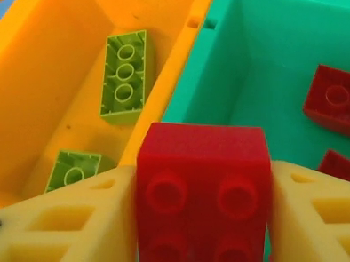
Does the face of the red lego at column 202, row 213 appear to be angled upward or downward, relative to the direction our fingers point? up
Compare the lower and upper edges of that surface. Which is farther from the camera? lower
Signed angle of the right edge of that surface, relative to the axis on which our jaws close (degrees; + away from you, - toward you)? -1
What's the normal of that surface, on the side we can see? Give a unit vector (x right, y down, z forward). [-0.08, 0.43, -0.90]
